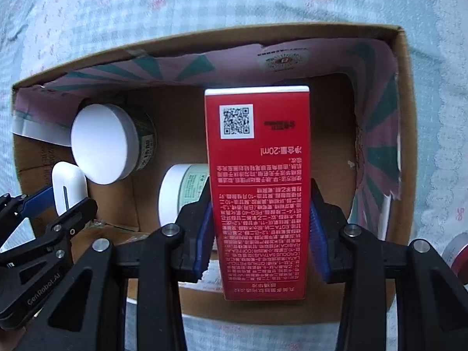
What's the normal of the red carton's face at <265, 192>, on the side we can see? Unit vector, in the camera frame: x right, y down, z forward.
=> (-0.13, 0.33, -0.94)
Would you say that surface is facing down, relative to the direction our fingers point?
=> no
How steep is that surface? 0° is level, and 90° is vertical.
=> 7 degrees
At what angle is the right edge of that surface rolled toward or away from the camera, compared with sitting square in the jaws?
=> toward the camera by 2 degrees
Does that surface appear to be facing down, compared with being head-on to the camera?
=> yes
